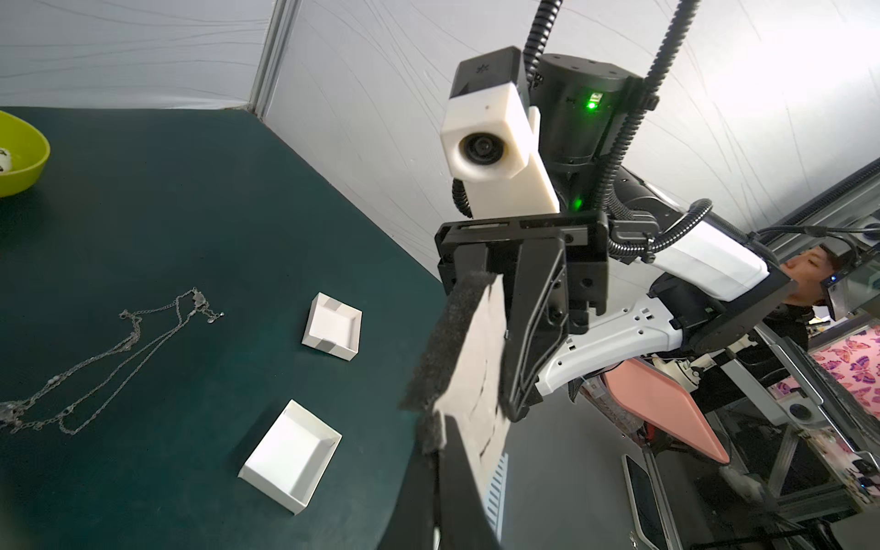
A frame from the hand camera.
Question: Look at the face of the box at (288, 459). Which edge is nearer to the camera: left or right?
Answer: the left edge

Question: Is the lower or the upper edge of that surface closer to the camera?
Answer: the lower edge

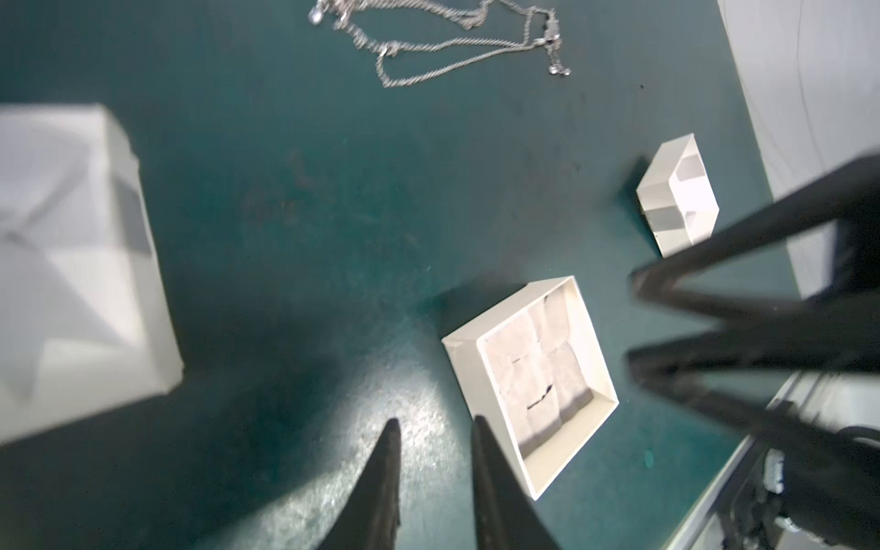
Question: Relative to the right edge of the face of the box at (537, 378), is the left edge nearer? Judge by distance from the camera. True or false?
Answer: true

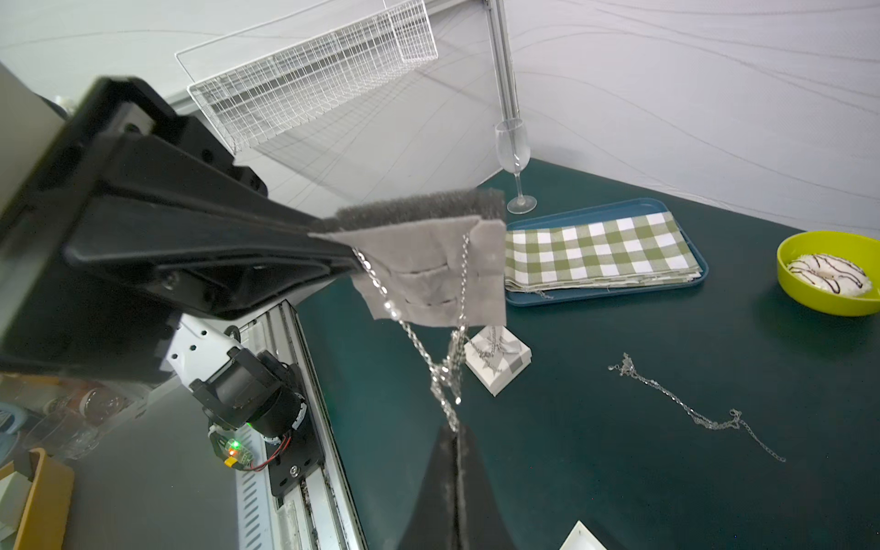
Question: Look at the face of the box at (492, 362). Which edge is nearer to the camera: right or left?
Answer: the right edge

